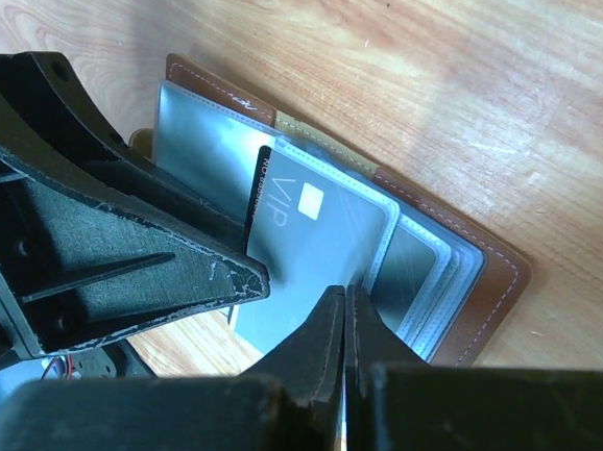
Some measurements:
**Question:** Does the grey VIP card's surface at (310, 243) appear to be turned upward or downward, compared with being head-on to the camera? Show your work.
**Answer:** Normal (right, down, forward): (-0.64, 0.24, -0.73)
Result: down

